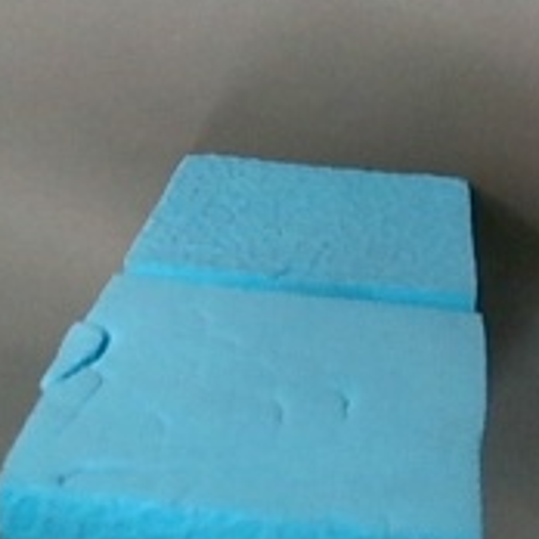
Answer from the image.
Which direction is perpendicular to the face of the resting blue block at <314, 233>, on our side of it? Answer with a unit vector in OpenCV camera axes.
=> x=0.07, y=-0.91, z=-0.40
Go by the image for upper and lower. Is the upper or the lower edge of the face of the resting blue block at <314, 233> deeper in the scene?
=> the upper edge
